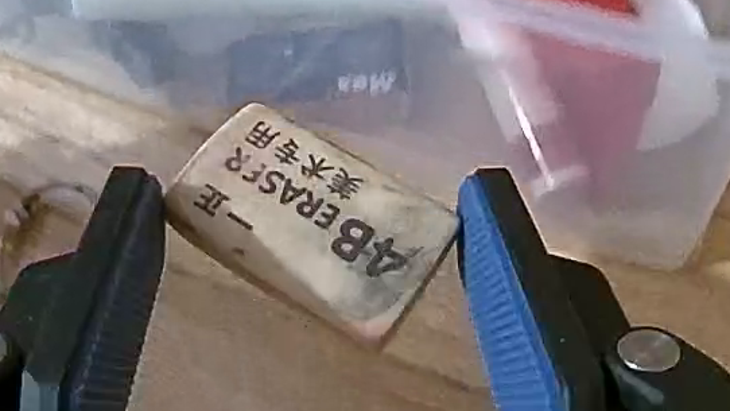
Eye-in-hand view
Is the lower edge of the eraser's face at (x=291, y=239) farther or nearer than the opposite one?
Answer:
Nearer
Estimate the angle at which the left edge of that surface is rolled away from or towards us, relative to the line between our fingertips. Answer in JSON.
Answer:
{"direction": "away", "degrees": 3}
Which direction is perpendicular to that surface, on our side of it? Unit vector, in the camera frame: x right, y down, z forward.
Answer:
[0.01, -0.40, -0.92]
